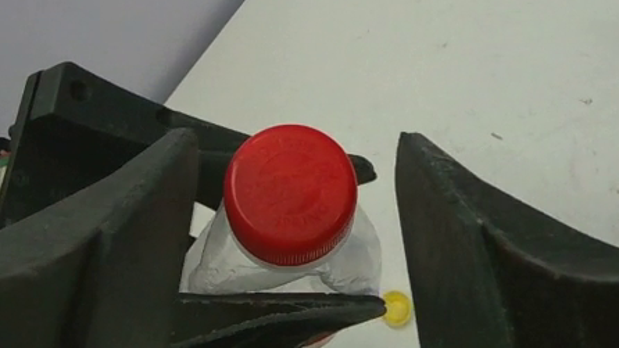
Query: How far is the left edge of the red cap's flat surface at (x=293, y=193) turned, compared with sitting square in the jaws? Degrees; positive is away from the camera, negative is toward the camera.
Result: 2
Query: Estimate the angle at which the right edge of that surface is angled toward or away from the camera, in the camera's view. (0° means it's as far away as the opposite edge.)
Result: 3° toward
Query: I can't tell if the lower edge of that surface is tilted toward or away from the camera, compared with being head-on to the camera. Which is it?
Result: toward
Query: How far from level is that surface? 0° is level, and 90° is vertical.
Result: 20°
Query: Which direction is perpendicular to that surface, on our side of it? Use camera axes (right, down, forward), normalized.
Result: x=-0.02, y=-0.34, z=-0.94
